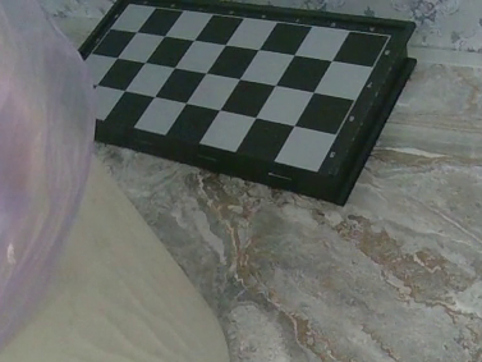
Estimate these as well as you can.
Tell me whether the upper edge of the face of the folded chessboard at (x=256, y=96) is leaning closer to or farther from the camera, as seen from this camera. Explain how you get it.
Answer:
Normal (right, down, forward): x=-0.32, y=-0.60, z=-0.73
Result: farther from the camera
